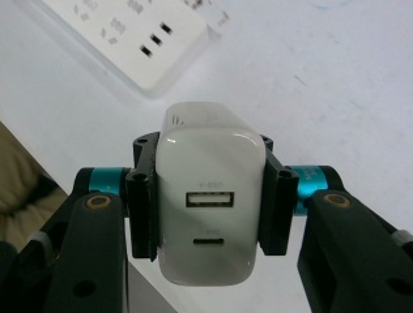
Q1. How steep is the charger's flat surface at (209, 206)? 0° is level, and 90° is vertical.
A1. 25 degrees.

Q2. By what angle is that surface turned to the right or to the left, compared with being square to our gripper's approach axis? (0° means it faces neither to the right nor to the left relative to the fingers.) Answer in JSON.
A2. {"direction": "left", "degrees": 2}

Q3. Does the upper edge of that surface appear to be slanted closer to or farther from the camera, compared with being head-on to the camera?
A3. Closer.

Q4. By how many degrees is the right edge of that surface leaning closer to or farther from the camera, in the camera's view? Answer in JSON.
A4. {"direction": "farther", "degrees": 6}

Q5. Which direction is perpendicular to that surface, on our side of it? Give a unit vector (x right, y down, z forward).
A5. [0.09, 0.30, -0.95]

